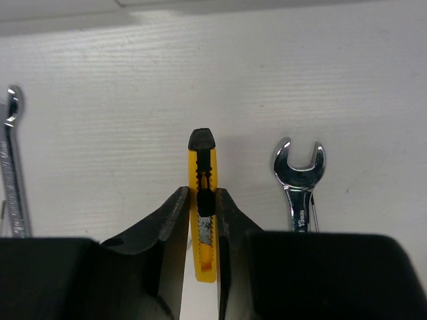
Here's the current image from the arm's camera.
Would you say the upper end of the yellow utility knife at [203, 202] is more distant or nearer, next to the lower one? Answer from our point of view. nearer
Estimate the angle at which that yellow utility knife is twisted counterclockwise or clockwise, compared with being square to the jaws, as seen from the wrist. 1° CCW
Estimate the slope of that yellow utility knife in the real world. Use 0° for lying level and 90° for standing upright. 1°
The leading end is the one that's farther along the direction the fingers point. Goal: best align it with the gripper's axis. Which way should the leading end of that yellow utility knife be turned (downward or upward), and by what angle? turn it 53° down
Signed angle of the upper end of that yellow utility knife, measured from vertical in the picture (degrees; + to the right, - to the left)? -1
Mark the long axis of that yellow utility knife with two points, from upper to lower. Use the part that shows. [202, 128] and [204, 282]
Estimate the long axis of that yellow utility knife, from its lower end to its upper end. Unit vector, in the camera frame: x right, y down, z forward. (0.00, -0.98, -0.21)
